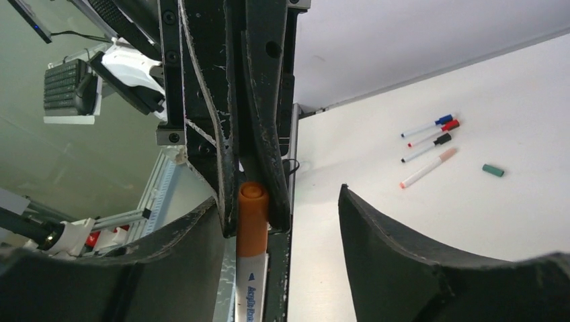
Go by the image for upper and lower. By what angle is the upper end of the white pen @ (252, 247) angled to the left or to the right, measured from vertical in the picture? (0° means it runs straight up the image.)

Right by 3°.

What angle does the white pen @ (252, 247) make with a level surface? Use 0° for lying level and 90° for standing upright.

48°.

